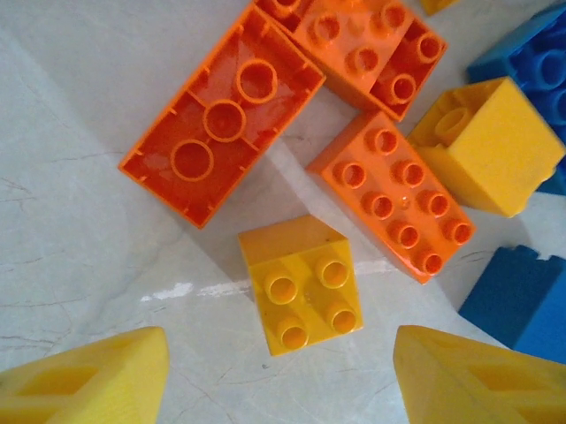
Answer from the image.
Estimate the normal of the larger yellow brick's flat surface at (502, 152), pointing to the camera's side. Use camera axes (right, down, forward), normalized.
(0.22, 0.20, -0.96)
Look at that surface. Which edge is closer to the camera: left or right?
the left edge
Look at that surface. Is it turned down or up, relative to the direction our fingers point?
up
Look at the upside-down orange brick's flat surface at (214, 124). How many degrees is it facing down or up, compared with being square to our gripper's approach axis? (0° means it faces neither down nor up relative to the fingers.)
up by 16°
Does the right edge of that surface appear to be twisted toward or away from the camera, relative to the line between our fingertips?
away from the camera
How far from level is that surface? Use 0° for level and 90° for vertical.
2°
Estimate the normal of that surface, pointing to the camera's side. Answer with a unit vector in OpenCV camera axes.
(0.24, 0.16, -0.96)
